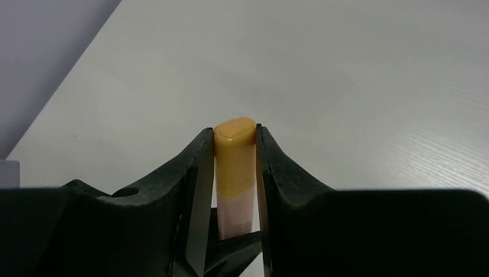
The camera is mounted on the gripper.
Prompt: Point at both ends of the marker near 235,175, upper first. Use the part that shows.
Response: 232,117 and 237,238

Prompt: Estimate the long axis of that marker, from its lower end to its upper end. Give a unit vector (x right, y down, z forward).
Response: x=-0.01, y=-0.76, z=-0.65

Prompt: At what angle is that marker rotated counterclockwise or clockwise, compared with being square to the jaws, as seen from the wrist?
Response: 0°

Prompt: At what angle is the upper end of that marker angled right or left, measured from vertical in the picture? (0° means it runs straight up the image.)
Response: left by 2°

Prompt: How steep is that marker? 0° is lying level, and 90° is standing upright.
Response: 51°

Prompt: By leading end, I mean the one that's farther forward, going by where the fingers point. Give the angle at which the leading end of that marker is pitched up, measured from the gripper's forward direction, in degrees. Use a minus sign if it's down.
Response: 72

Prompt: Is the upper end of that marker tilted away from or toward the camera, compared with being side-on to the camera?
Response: toward

